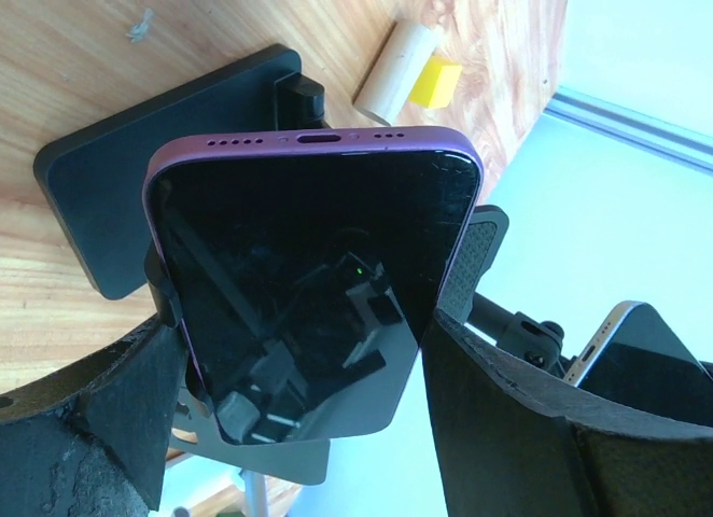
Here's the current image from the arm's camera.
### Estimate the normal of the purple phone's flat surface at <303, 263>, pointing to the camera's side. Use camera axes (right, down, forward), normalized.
[0.14, 0.63, -0.76]

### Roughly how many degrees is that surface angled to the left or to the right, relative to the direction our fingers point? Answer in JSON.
{"direction": "right", "degrees": 4}

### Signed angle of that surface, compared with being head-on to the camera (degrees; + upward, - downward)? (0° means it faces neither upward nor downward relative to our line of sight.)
-40

